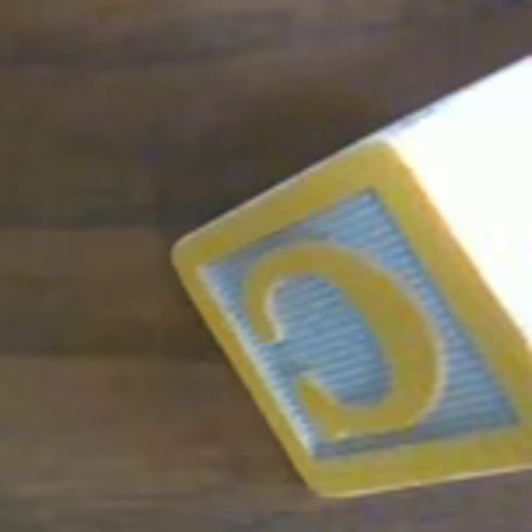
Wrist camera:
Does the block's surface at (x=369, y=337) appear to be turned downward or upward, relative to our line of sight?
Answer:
down
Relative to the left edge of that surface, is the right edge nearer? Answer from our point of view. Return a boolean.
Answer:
true
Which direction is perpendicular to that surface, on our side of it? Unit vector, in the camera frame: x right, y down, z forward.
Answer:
[-0.70, 0.39, -0.60]
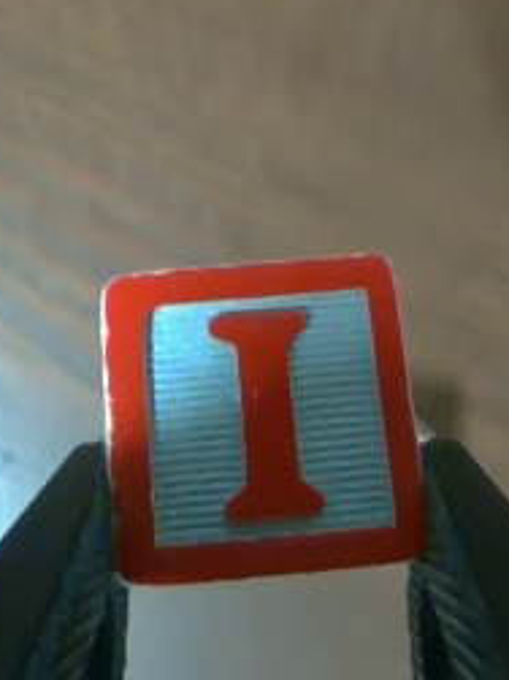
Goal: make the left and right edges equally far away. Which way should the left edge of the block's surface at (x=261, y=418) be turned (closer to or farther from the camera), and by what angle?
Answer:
turn it closer to the camera by 1 degree
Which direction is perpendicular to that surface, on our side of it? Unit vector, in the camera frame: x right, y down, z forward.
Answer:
[-0.03, -0.06, -1.00]
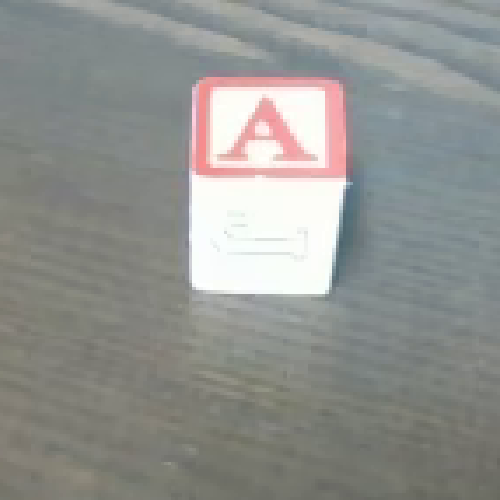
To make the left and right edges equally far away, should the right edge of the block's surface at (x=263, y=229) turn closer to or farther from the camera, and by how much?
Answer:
turn it farther from the camera by 2 degrees
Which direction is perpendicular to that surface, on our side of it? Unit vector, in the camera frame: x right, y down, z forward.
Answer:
[-0.03, 0.68, -0.73]
